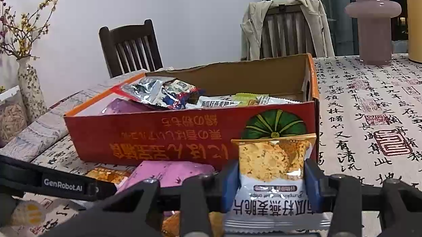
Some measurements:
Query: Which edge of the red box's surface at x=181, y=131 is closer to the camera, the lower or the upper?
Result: Upper.
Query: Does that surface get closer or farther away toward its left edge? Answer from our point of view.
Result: Farther away.
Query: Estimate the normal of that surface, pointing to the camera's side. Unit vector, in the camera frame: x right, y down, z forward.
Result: x=-0.32, y=0.46, z=-0.83
